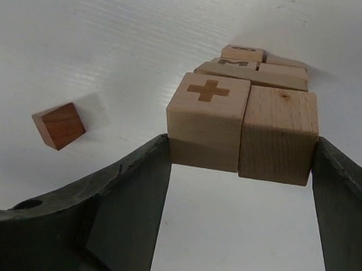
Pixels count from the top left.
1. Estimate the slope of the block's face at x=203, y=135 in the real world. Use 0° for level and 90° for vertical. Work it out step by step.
Normal (right, down, forward): x=-0.28, y=0.55, z=-0.79
Up: x=-0.25, y=0.37, z=-0.90
Result: 13 deg.
